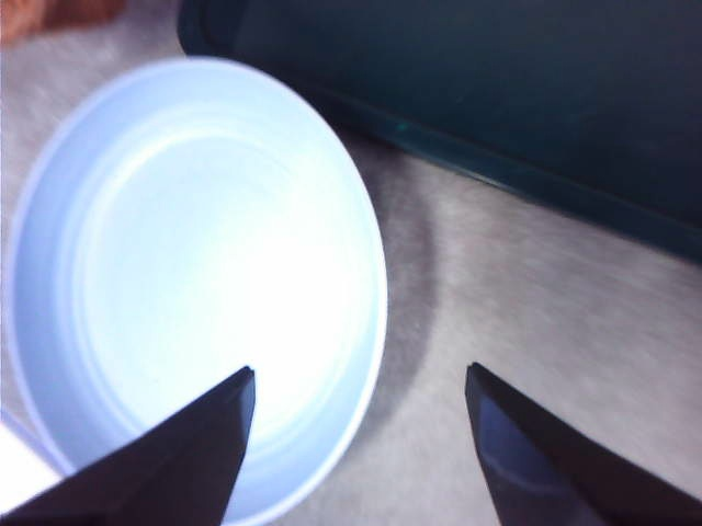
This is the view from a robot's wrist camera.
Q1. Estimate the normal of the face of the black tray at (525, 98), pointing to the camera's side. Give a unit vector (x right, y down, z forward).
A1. (-0.38, -0.04, -0.93)

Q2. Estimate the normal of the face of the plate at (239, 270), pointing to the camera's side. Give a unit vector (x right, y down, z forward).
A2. (-0.37, -0.03, -0.93)

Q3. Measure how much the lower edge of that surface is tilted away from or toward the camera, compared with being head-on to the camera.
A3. Toward the camera by 1 degree

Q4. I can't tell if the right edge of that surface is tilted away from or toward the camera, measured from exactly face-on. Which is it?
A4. Toward the camera

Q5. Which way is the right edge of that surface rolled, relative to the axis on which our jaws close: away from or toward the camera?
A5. Toward the camera

